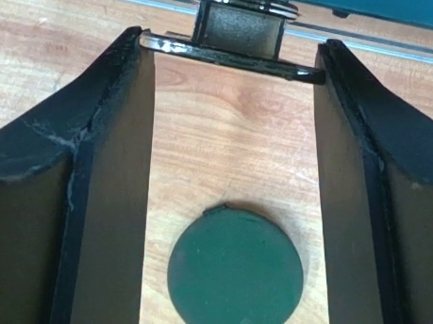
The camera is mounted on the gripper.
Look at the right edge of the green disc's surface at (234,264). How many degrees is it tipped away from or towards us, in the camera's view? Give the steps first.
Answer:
Normal (right, down, forward): (0.00, 0.19, -0.98)
Result: 1 deg away from us
